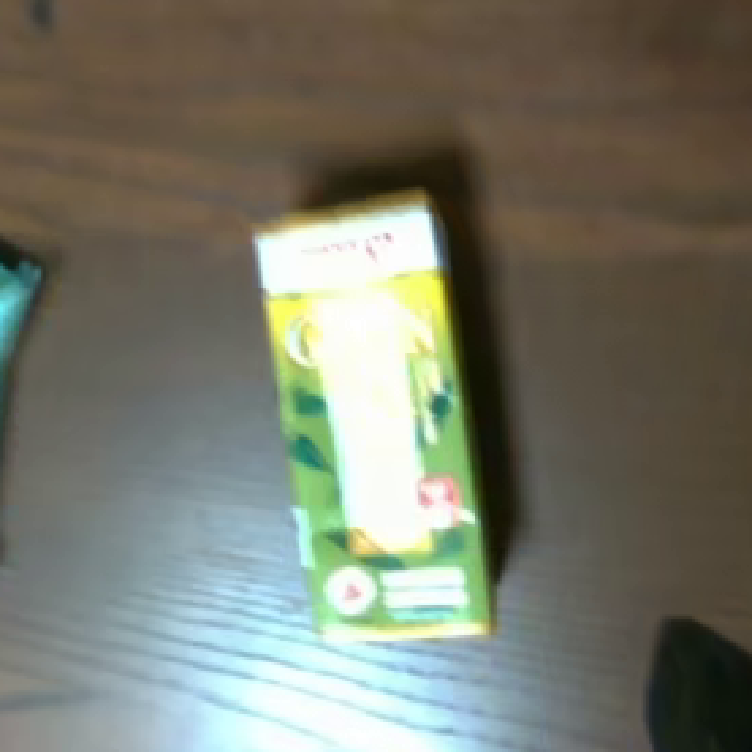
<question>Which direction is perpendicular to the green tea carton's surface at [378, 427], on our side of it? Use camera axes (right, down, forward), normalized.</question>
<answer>[-0.16, 0.10, -0.98]</answer>
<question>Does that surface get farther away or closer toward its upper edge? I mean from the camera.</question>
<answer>Closer.</answer>
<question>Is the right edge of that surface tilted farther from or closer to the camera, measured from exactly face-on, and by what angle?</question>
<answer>9 degrees closer.</answer>
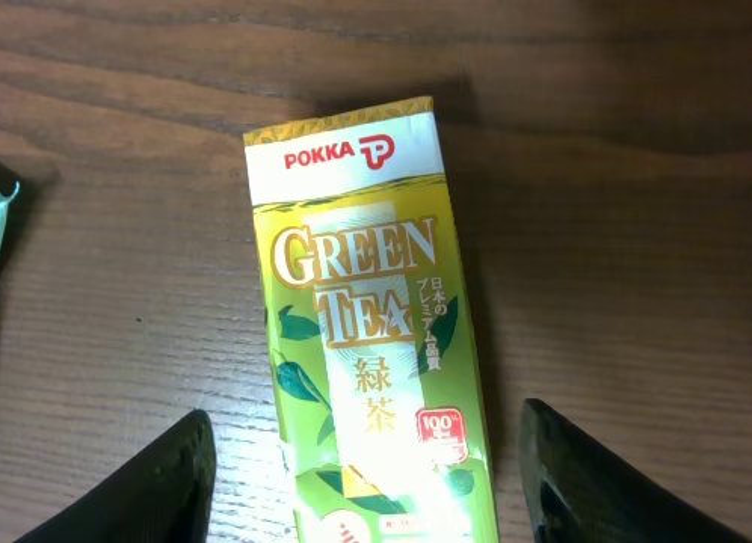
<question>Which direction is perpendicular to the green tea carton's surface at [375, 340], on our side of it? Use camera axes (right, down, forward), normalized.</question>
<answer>[-0.07, 0.01, -1.00]</answer>
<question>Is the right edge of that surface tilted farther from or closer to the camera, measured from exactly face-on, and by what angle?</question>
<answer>4 degrees closer.</answer>
